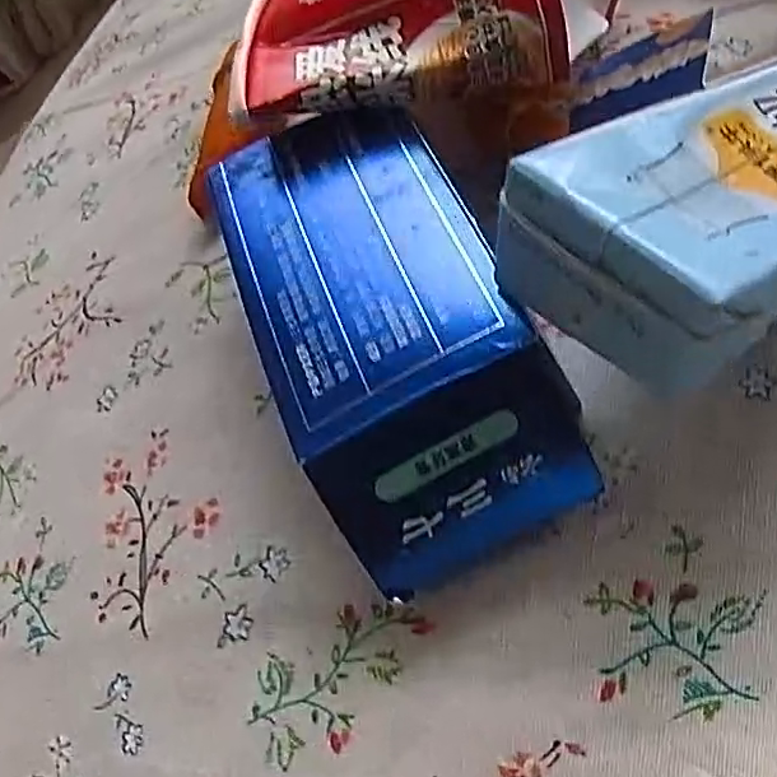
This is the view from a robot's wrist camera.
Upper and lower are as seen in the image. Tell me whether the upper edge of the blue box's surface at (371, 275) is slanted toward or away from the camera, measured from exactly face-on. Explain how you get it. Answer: Normal (right, down, forward): x=-0.32, y=-0.47, z=-0.82
Result: Away from the camera.
